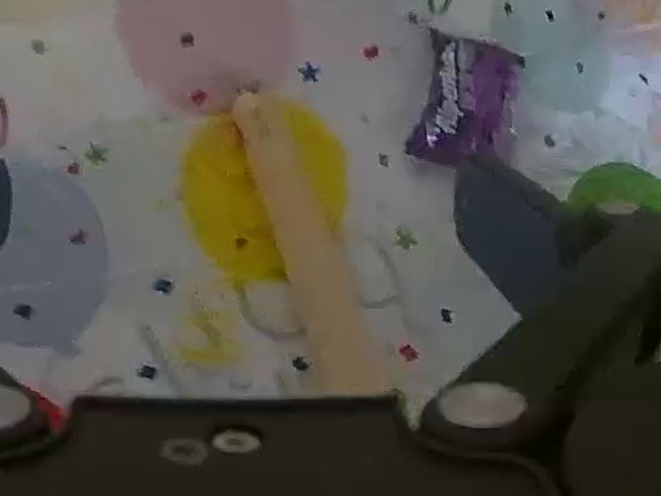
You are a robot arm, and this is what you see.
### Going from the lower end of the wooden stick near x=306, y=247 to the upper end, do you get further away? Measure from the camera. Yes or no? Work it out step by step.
Ends: upper x=252, y=90; lower x=360, y=403
Axis, lower to upper (right, down, forward): (-0.33, -0.93, 0.16)
Result: Yes

